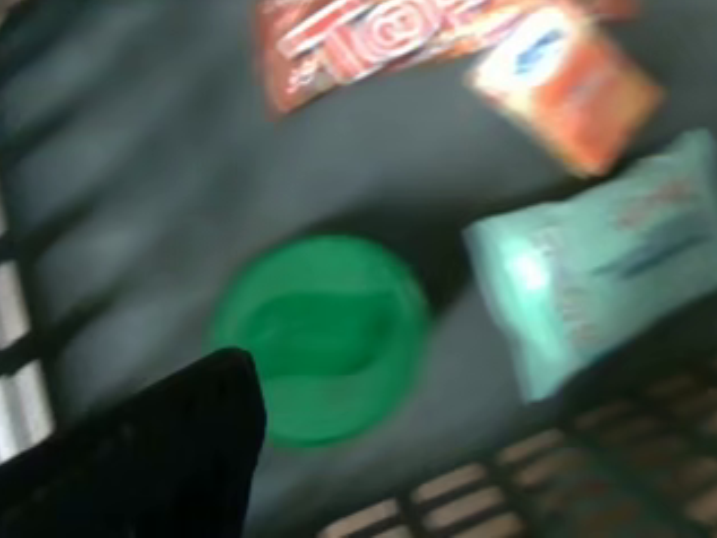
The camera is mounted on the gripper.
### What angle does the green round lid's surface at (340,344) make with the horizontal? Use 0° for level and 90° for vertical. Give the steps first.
Normal (right, down, forward): x=0.01, y=-0.21, z=-0.98
Up: x=0.07, y=0.03, z=-1.00
Result: 14°

